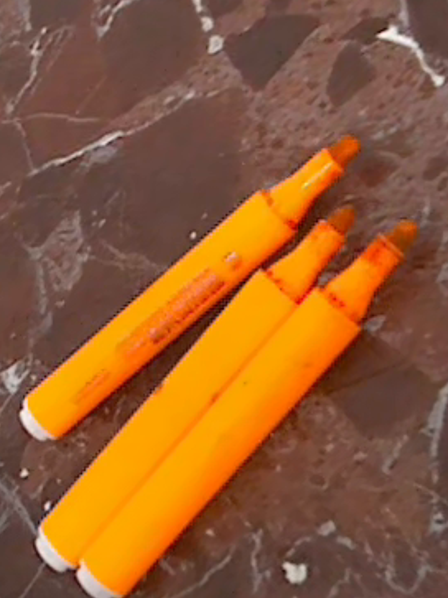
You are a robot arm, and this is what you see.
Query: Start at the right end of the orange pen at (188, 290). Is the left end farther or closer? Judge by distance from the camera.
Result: Farther.
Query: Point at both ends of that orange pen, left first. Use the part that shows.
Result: (29, 432) and (356, 140)
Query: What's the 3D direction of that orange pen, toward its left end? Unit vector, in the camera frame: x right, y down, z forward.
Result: x=-0.74, y=0.62, z=0.26
